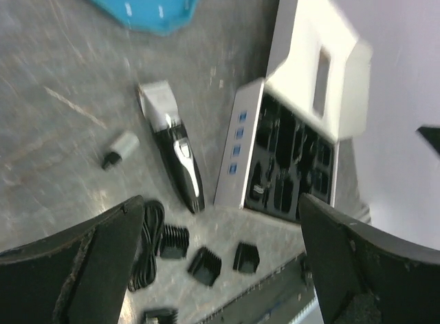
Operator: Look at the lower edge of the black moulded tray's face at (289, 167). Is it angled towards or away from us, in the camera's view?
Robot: towards
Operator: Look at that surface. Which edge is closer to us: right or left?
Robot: left
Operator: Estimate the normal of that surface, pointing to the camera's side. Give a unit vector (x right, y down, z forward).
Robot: [0.66, -0.12, -0.74]
